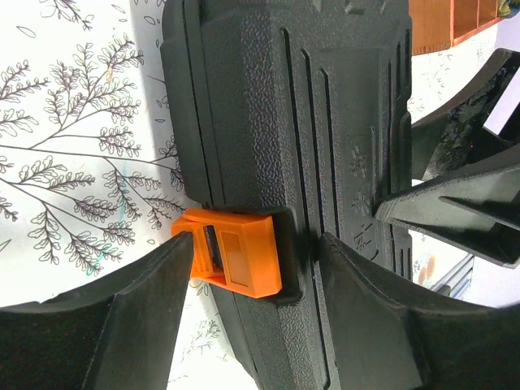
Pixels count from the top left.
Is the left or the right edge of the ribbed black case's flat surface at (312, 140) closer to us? Left.
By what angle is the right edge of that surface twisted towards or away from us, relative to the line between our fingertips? 44° away.
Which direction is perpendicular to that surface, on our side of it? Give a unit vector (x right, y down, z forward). x=0.69, y=0.12, z=-0.71
